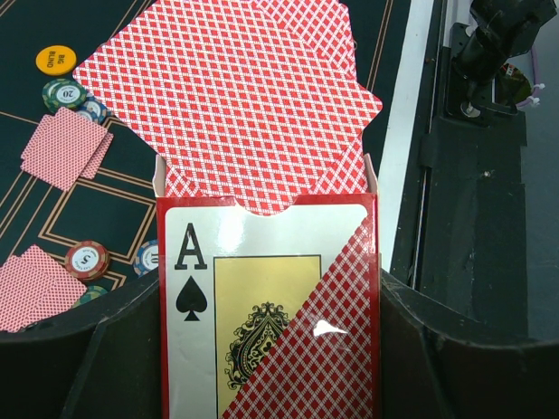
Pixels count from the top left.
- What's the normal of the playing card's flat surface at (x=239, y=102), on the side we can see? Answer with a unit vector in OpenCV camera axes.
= (0.04, -0.29, -0.96)
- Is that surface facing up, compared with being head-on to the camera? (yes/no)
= yes
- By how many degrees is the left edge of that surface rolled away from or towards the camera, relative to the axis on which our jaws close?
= towards the camera by 4 degrees
